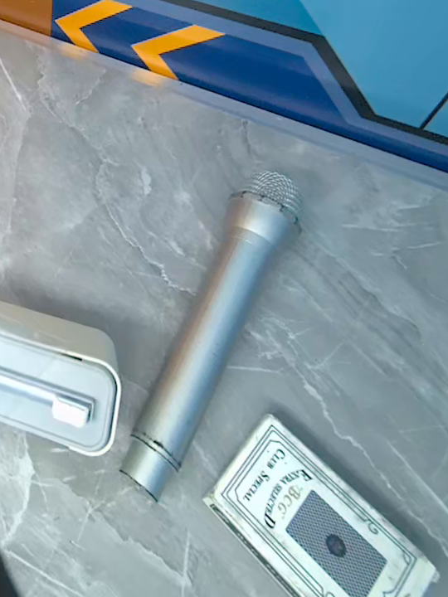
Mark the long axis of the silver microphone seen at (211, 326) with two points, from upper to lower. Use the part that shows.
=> (278, 173) and (140, 487)
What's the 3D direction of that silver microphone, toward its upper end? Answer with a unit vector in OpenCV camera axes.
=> [0.41, -0.83, 0.39]
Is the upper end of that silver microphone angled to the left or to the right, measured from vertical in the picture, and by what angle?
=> 24° to the right.
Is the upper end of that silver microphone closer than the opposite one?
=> No.
